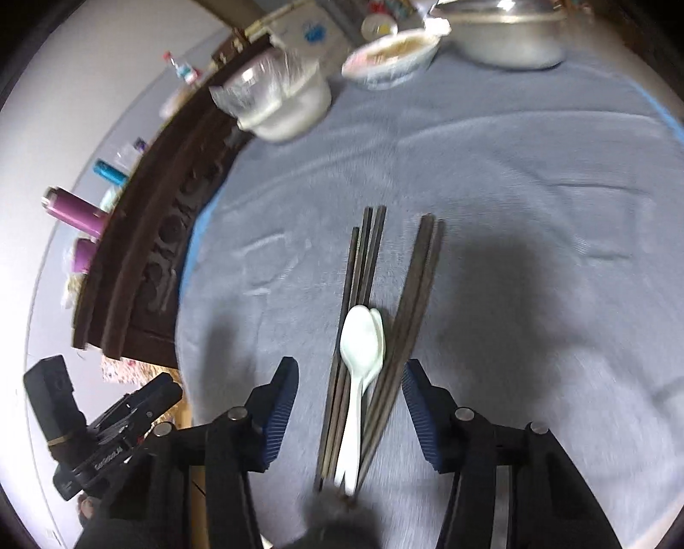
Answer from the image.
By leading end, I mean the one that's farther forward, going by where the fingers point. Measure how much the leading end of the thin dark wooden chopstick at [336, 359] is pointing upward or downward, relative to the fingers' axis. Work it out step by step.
Ends: upper [356, 227]; lower [315, 490]
Axis, lower to upper (right, down, forward): (0.15, -0.92, 0.36)
Fingers: (0.02, -0.18, 0.98)
Result: 58° upward

